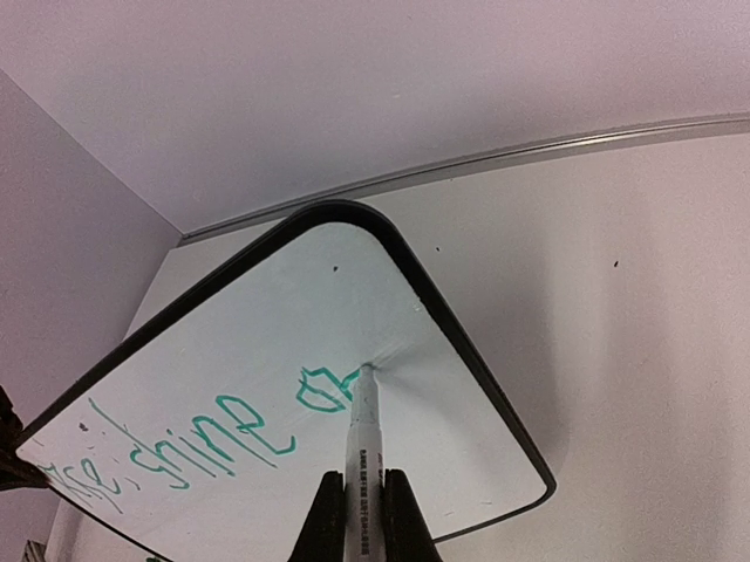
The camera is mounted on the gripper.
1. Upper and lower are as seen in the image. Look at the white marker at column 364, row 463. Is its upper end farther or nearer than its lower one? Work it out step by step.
Ends: upper column 366, row 364; lower column 362, row 561
Axis, lower to upper (right, down, forward): [-0.01, -0.27, 0.96]
Result: Farther
